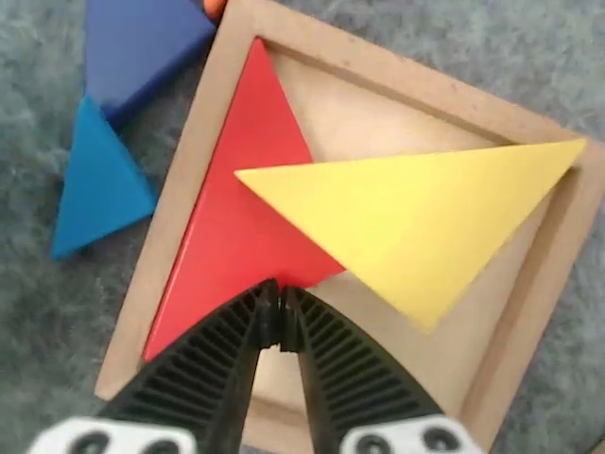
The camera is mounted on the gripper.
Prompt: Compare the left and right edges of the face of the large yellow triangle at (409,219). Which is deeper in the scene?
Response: Right

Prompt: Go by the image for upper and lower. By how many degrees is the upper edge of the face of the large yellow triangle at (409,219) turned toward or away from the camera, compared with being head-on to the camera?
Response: 4 degrees toward

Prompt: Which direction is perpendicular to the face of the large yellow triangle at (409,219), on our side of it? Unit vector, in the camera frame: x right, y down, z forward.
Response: (0.08, 0.08, -0.99)

